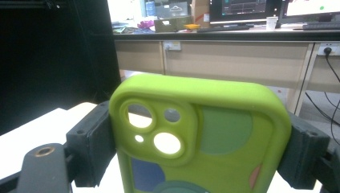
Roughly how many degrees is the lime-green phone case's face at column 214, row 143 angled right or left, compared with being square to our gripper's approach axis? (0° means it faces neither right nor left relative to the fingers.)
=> 11° left
